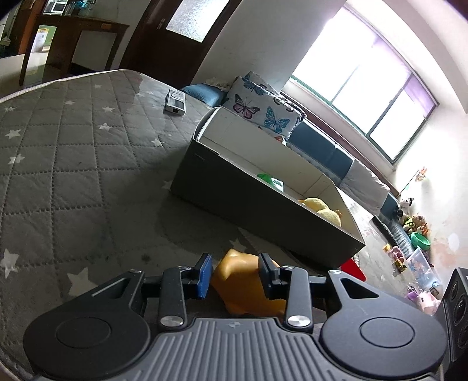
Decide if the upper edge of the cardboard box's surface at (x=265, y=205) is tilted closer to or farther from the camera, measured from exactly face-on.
Closer to the camera.
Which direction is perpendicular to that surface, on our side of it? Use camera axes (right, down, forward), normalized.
(-0.08, 0.57, -0.82)
